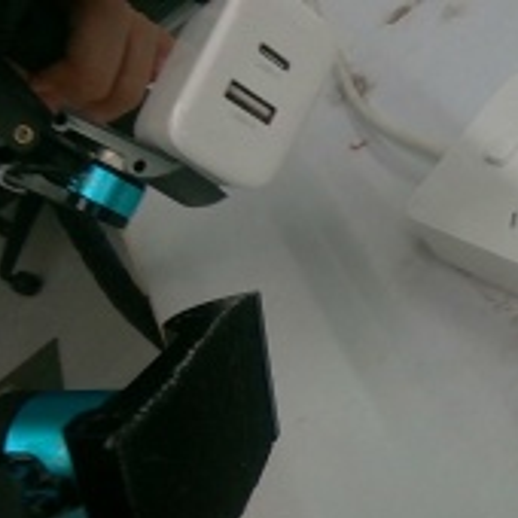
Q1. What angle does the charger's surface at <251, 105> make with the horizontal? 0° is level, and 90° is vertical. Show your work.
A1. Normal (right, down, forward): [0.19, 0.05, -0.98]
Up: [-0.60, -0.57, -0.55]
Result: 66°

